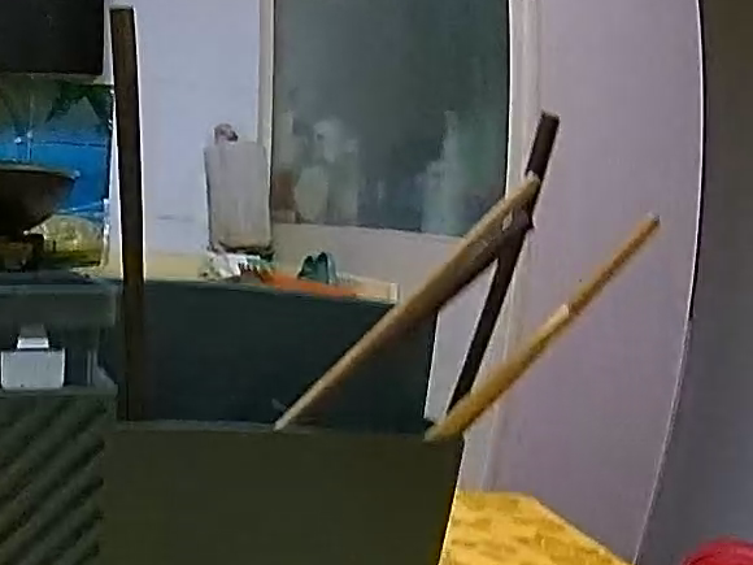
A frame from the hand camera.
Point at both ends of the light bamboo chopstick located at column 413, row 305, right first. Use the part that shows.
column 544, row 184 and column 279, row 430
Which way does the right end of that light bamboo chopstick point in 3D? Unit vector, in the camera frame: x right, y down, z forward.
[0.71, -0.70, 0.02]
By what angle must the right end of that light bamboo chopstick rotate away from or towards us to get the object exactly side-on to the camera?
Turn it towards us by 2°
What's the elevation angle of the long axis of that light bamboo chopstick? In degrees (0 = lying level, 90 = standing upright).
52°
